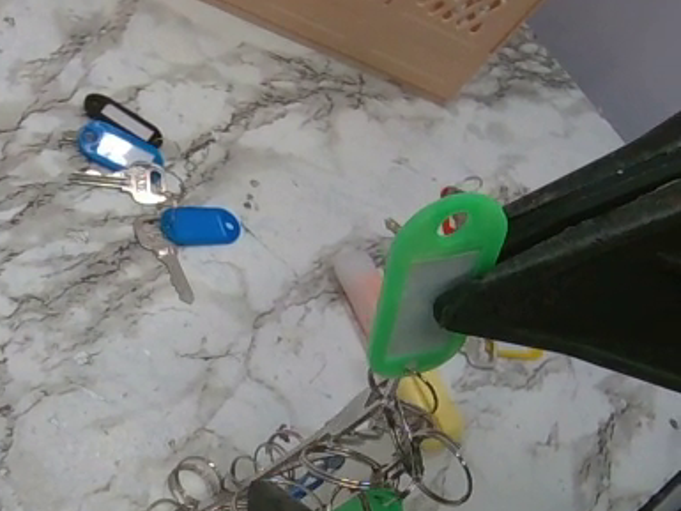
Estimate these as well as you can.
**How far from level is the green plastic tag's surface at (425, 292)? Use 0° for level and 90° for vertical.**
73°

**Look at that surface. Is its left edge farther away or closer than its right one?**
Closer

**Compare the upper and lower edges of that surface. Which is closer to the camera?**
Upper

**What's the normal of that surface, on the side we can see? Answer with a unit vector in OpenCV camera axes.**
x=0.32, y=0.63, z=-0.71

